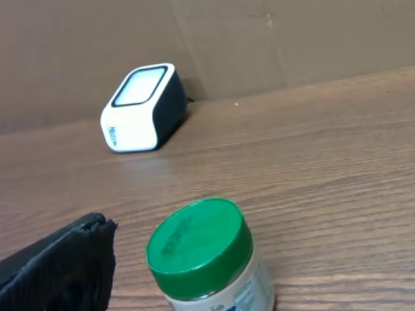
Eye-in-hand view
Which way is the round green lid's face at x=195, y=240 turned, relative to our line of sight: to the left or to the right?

left

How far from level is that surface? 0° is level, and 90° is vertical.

1°

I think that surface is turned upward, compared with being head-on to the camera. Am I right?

yes

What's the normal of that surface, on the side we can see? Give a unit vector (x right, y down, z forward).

(-0.36, -0.80, -0.47)

